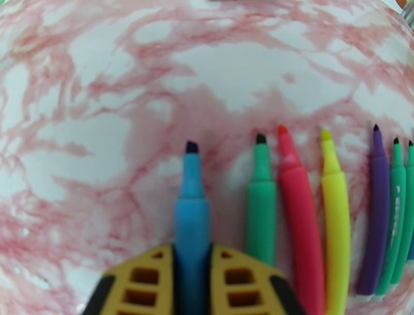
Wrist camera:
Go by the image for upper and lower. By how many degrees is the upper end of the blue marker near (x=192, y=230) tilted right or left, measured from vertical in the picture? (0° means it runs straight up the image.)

0 deg.

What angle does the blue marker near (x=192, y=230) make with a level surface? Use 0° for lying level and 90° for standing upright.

3 deg.

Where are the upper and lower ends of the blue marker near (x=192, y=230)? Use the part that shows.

(x=192, y=141) and (x=192, y=314)

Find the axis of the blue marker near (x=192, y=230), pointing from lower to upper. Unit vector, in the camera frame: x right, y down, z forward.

x=-0.02, y=-0.96, z=0.29

